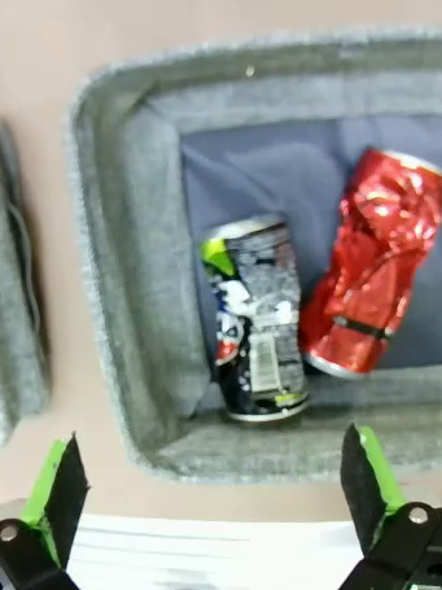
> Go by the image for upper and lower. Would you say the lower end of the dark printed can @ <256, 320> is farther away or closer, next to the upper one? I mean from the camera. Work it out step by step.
Ends: lower <265, 422>; upper <244, 219>
Axis, upper to lower (right, down, forward): [0.12, 0.99, 0.12]
Result: farther away
